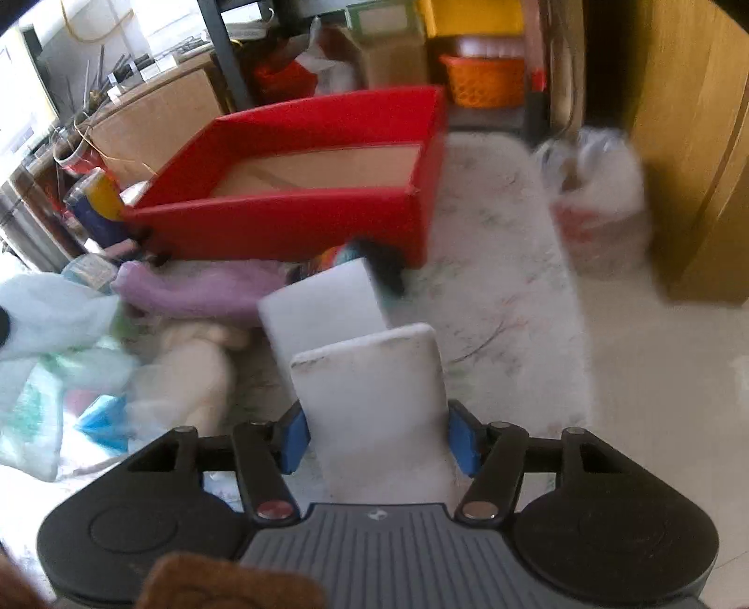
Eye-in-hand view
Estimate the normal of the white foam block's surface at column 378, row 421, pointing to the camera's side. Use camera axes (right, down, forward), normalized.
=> [-0.03, 0.03, -1.00]
